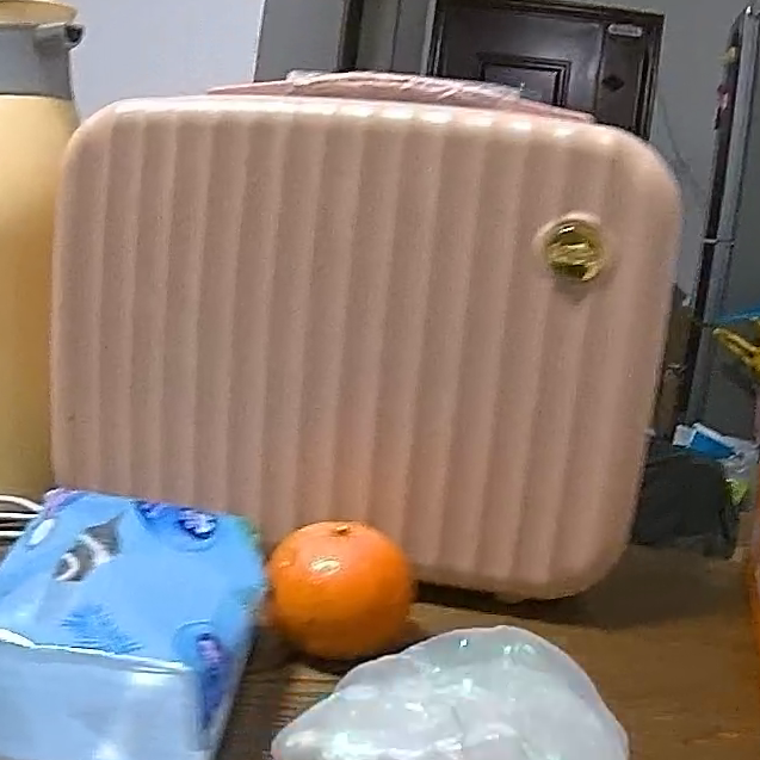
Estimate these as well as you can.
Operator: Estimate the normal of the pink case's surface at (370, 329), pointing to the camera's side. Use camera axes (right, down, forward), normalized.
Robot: x=-0.19, y=0.17, z=-0.97
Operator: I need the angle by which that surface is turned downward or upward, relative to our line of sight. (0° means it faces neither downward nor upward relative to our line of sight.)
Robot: Downward by 7 deg.
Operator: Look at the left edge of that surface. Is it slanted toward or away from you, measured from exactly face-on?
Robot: Away from me.
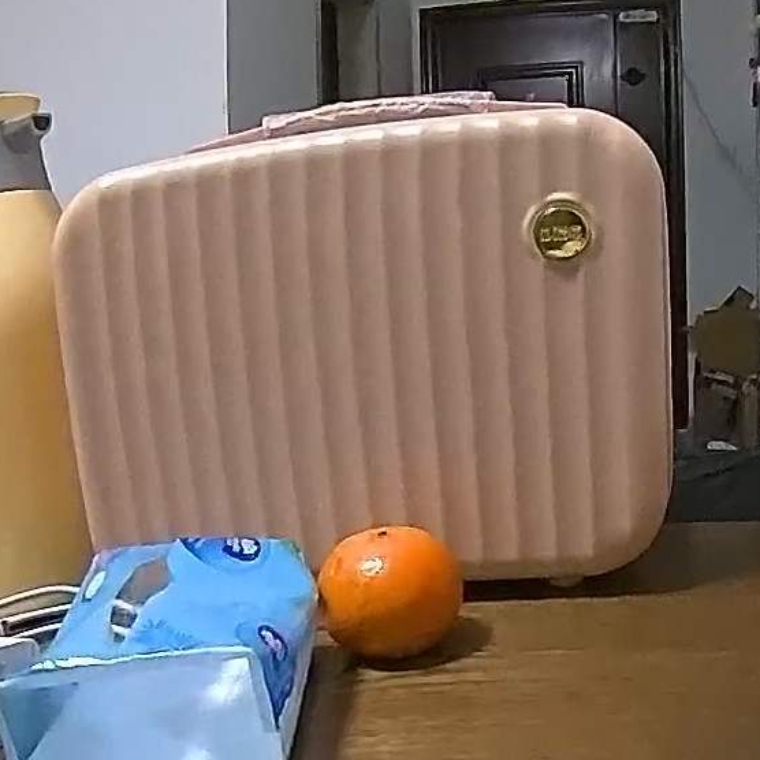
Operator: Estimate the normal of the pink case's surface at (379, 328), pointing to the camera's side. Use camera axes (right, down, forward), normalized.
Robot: x=-0.20, y=0.13, z=-0.97
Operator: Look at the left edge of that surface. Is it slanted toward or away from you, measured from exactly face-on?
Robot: Away from me.
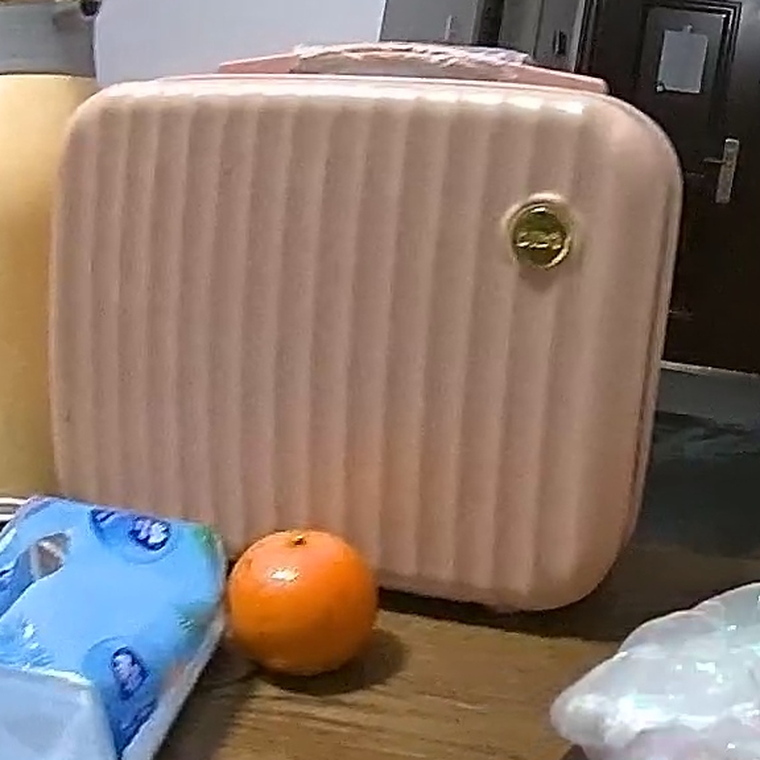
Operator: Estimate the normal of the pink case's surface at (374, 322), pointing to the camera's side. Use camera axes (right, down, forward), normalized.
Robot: x=-0.34, y=0.20, z=-0.92
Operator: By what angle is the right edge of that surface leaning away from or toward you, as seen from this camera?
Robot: Toward me by 21 deg.
